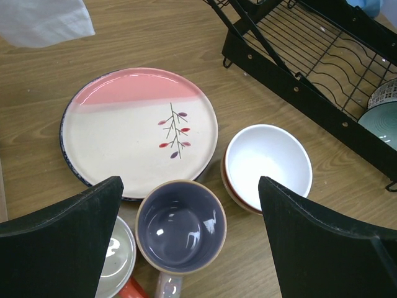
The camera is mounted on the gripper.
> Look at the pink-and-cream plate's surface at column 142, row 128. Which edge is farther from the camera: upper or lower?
The upper edge
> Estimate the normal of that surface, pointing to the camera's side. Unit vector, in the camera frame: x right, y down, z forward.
(0.15, -0.45, -0.88)
